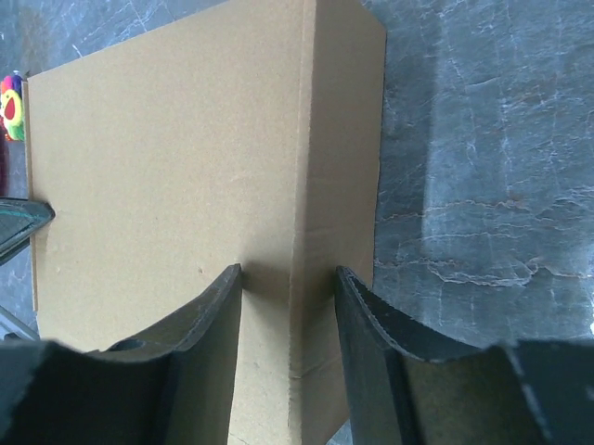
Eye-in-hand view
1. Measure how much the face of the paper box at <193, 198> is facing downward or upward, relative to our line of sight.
1° downward
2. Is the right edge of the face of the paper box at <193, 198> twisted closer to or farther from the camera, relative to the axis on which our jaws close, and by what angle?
36° closer to the camera
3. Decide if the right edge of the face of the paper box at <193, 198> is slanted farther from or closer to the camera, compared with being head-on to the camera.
closer to the camera
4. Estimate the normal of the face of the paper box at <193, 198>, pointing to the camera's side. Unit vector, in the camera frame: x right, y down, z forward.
x=-0.59, y=0.06, z=-0.81
